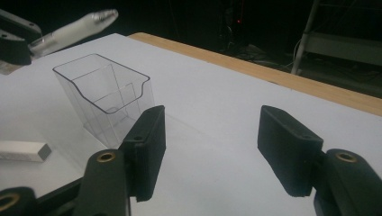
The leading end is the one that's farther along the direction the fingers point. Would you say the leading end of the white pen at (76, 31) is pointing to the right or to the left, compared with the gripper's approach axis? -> Left
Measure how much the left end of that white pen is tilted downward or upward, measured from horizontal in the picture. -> 25 degrees down
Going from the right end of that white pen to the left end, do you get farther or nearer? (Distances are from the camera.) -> Farther
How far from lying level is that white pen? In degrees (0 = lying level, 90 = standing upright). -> 20 degrees
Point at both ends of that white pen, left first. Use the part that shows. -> (30, 52) and (117, 12)
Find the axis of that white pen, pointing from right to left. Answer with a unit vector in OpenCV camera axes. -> [-0.91, 0.15, 0.40]
